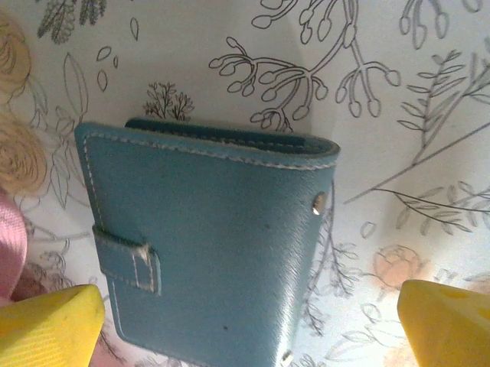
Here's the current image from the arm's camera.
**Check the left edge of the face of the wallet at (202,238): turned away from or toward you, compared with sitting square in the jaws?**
Away.

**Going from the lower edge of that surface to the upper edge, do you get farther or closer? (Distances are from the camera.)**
Closer.

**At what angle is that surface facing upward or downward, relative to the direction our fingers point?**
Down by 1°.

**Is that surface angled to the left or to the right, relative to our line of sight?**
Left.

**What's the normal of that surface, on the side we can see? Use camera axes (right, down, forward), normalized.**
[-0.21, 0.44, -0.87]

